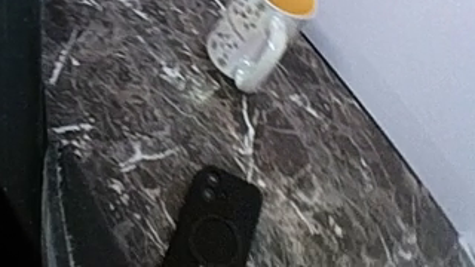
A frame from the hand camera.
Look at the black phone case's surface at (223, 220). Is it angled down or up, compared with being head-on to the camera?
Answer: up
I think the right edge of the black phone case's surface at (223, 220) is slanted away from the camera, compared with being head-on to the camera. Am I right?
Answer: yes
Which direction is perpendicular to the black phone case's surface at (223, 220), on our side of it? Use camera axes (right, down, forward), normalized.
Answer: (0.48, -0.50, -0.72)
